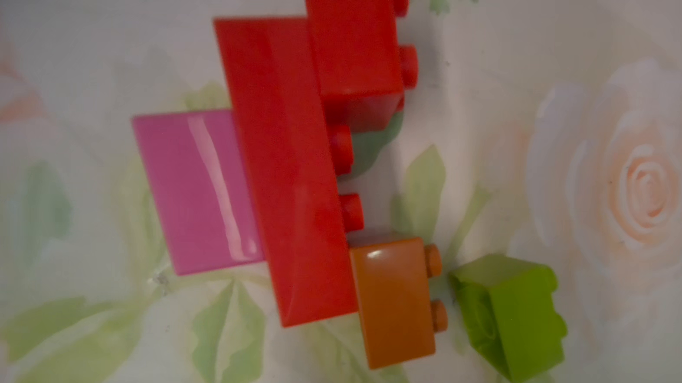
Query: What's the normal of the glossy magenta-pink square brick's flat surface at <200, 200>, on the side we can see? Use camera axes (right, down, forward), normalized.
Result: [-0.06, -0.07, -1.00]
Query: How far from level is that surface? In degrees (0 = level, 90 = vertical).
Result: 4 deg
